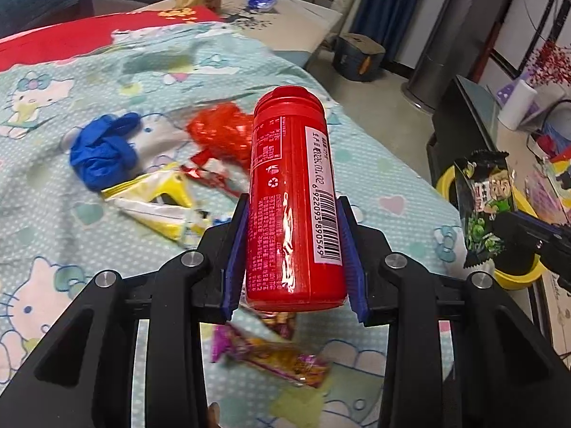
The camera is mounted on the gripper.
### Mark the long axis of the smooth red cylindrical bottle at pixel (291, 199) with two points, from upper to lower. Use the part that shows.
(287, 86) and (295, 311)

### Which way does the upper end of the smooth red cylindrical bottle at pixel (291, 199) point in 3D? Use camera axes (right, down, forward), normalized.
x=-0.02, y=-0.92, z=0.39

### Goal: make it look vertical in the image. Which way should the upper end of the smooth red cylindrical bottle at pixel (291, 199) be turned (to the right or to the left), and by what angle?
Turn it to the right by 2 degrees

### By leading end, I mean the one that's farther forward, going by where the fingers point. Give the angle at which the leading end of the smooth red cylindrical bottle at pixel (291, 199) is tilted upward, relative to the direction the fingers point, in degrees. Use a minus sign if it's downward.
36

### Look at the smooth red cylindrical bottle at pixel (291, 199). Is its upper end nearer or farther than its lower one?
Farther

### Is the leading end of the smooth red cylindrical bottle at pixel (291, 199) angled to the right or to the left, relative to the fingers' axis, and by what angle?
To the left by 2 degrees

